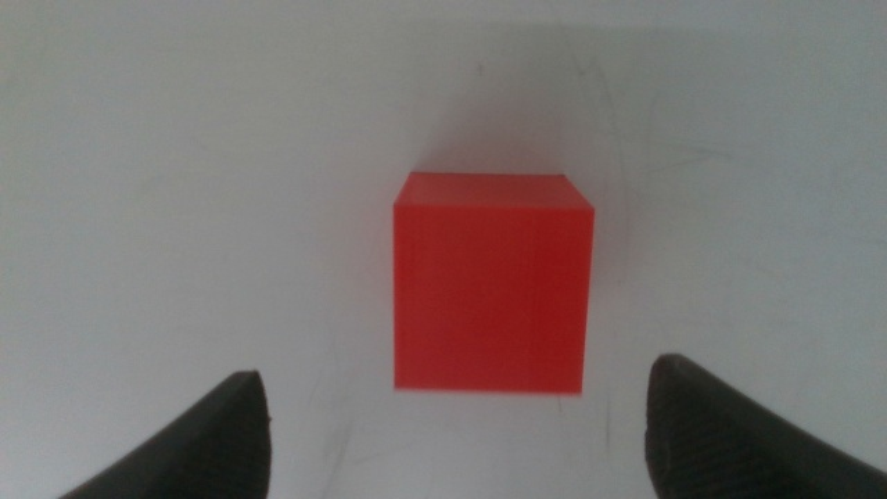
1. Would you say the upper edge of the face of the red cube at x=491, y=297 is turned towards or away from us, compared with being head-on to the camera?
towards
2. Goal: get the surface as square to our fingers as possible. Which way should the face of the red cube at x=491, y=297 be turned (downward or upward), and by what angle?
turn it 7 deg down
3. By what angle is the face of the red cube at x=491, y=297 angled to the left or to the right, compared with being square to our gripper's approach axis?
1 deg left
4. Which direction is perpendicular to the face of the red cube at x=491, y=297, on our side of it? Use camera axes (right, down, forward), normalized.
x=-0.02, y=0.26, z=-0.97
